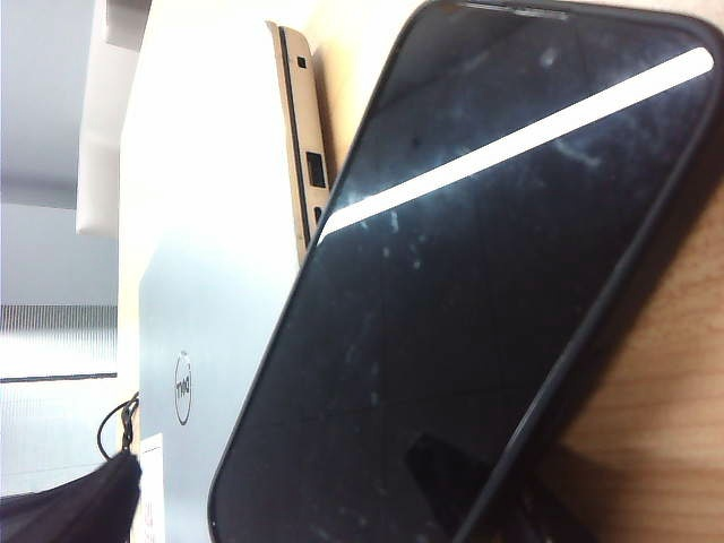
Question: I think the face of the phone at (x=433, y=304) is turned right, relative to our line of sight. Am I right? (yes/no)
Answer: no

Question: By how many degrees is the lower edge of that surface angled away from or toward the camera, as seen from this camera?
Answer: toward by 7°

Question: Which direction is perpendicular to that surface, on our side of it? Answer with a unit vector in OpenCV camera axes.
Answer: x=-0.80, y=-0.13, z=-0.59

